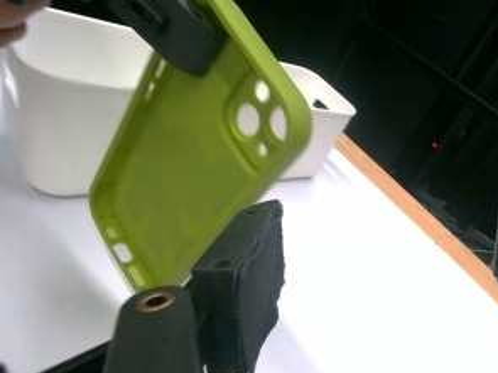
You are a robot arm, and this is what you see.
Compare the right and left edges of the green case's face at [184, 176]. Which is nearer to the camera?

Right

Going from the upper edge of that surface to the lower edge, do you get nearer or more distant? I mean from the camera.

More distant

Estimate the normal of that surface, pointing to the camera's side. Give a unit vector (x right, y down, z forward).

[-0.73, 0.12, -0.67]

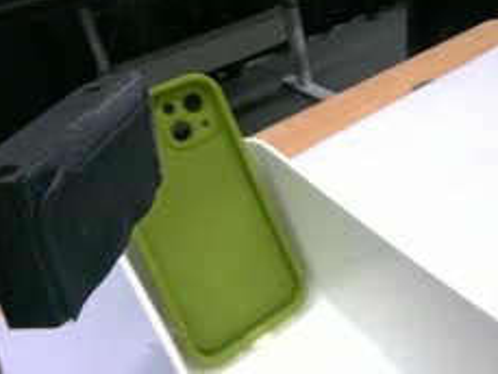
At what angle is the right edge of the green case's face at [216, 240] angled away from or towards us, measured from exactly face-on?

Away by 13 degrees

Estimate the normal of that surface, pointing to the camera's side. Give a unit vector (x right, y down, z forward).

[0.29, -0.01, -0.96]

